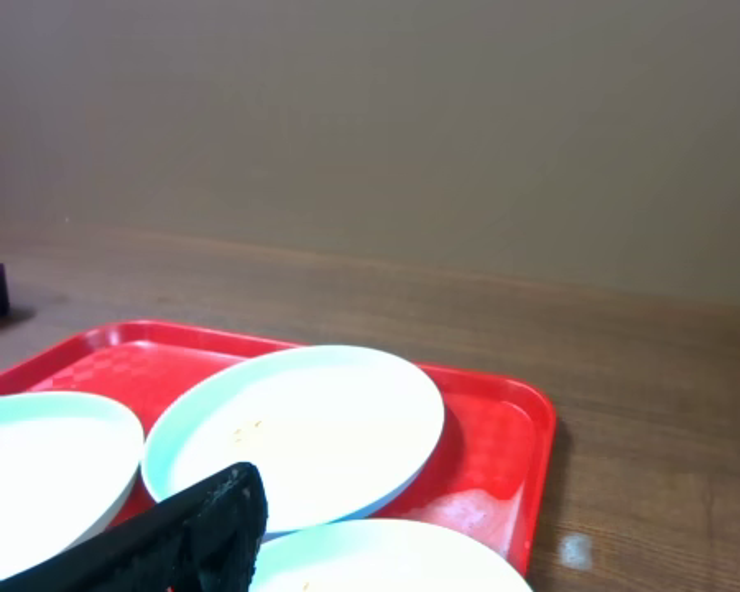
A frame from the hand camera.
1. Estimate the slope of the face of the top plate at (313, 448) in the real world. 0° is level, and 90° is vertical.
1°
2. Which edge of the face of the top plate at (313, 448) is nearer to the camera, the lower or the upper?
the lower edge
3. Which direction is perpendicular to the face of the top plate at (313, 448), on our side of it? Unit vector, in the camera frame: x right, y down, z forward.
[-0.06, -0.90, -0.44]
